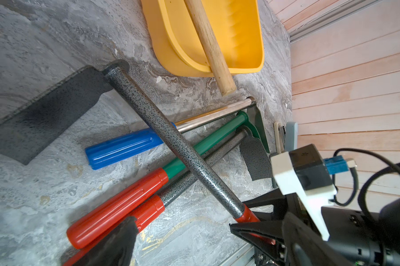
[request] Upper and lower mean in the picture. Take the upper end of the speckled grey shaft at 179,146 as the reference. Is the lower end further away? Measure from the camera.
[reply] Yes.
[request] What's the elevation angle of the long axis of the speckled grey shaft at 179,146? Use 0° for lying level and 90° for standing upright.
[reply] 16 deg.
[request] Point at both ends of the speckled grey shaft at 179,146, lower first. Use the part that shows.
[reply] 242,215 and 110,69
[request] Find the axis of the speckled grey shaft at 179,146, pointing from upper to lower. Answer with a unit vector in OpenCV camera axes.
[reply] x=0.66, y=0.73, z=0.14
